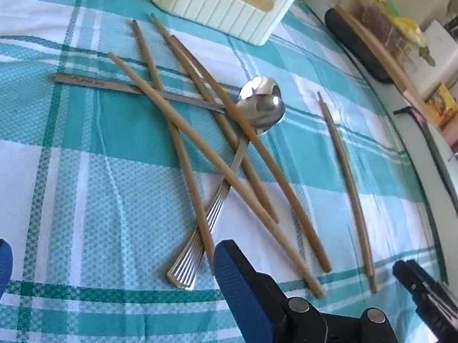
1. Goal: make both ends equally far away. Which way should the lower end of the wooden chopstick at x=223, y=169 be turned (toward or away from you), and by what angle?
Turn it 2 degrees toward me
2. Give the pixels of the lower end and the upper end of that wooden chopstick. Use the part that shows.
x=323, y=296 and x=109, y=52
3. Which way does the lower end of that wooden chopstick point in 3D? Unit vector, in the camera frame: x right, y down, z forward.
[0.67, 0.74, 0.05]
